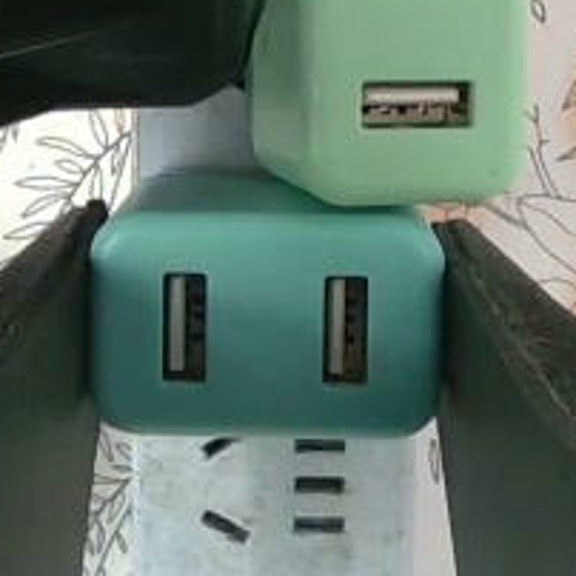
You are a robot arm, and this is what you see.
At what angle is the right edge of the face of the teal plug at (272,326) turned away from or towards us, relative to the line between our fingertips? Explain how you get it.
Normal (right, down, forward): (0.02, 0.20, -0.98)
Line between the fingertips: (1.00, 0.00, 0.00)
Result: Away from us by 1°.
